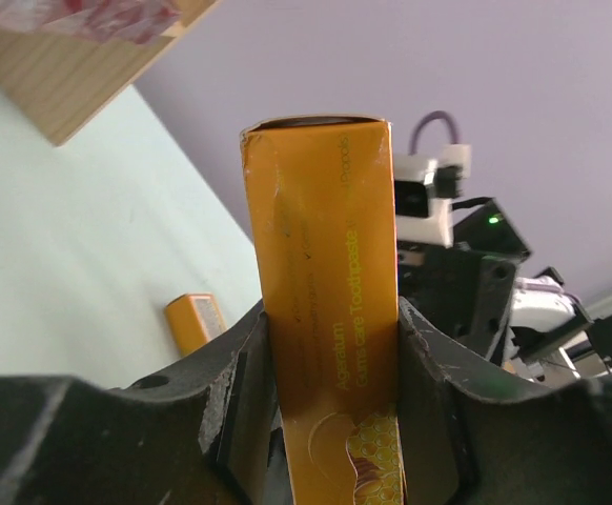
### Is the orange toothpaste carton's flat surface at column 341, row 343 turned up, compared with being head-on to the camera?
No

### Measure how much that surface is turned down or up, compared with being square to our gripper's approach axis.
Up by 34 degrees

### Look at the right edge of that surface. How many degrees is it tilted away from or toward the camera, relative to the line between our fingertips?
0 degrees

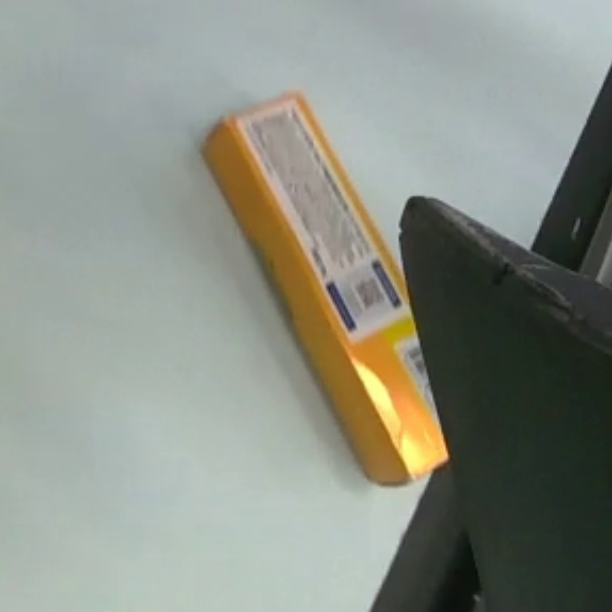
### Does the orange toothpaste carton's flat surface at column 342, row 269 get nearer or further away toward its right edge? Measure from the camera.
Further away

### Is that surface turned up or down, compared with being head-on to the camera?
Up

